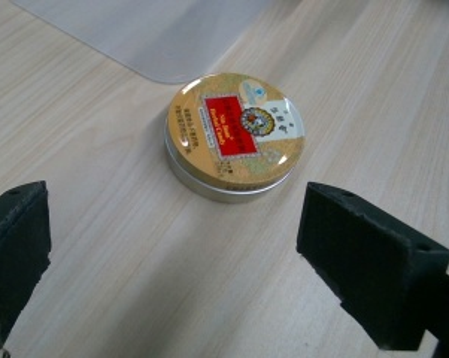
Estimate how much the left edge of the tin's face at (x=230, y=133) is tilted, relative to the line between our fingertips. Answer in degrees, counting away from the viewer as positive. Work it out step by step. Normal (right, down, forward): [0.24, -0.46, -0.85]
Line between the fingertips: [0.97, 0.00, 0.23]
Result: -2
